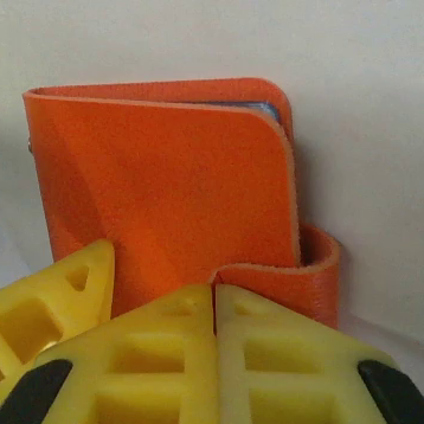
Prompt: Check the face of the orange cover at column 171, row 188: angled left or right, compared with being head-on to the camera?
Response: left

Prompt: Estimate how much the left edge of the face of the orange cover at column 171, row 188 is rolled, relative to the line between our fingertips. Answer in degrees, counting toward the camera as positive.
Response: -33

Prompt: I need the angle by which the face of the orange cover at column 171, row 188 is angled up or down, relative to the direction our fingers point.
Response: 8° up

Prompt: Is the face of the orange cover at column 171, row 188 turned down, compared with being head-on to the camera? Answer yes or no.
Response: yes

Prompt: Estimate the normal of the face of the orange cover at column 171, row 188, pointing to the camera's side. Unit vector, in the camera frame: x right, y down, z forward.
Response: x=-0.55, y=0.38, z=-0.74

